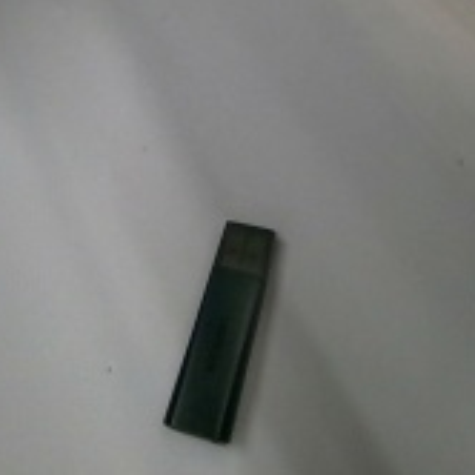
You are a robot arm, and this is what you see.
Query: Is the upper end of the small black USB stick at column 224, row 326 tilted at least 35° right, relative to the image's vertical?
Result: No.
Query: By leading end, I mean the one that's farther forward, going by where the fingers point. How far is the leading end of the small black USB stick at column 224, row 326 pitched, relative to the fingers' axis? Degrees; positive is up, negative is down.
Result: 42
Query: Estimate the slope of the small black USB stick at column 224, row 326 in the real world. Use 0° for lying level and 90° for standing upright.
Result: 1°.
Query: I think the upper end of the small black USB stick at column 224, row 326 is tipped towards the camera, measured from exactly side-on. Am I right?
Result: No.
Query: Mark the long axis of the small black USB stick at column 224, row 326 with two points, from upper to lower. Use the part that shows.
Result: column 253, row 225 and column 193, row 436
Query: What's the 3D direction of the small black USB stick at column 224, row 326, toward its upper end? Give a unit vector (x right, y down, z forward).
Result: x=0.27, y=-0.90, z=0.35
